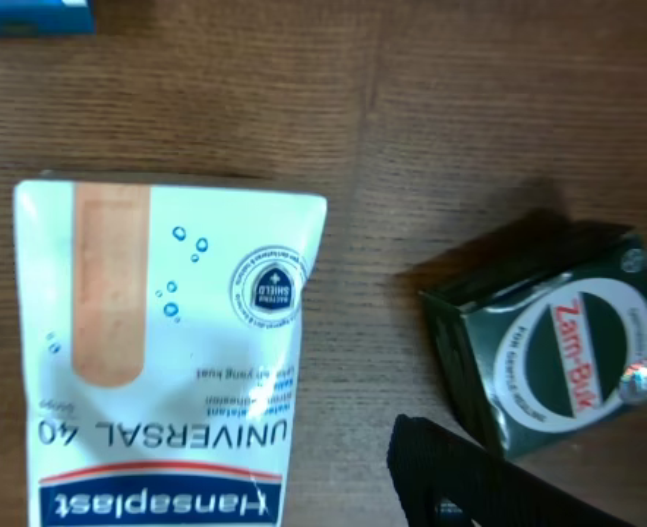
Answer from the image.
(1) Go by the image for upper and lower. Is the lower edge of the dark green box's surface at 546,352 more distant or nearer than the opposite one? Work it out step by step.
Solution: Normal (right, down, forward): [0.32, 0.23, -0.92]
Result: more distant
